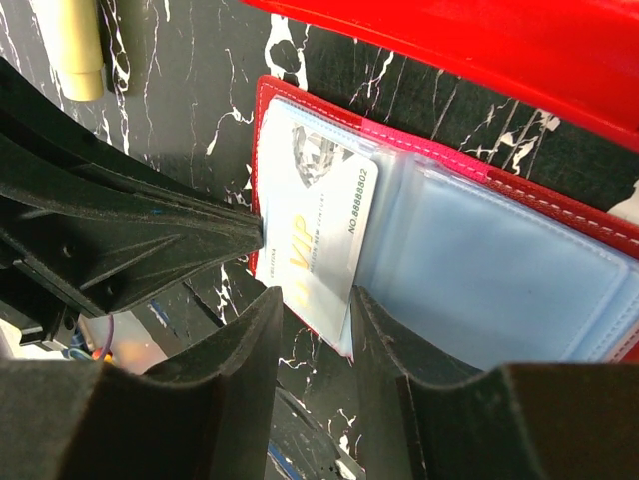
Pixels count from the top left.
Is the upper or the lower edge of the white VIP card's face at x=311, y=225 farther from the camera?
lower
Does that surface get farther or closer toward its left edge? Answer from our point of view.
farther
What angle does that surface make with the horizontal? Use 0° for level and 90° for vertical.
2 degrees
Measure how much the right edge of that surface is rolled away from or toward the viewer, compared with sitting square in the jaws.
toward by 45 degrees
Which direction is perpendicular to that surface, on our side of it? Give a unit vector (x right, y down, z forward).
[-0.71, 0.31, -0.63]
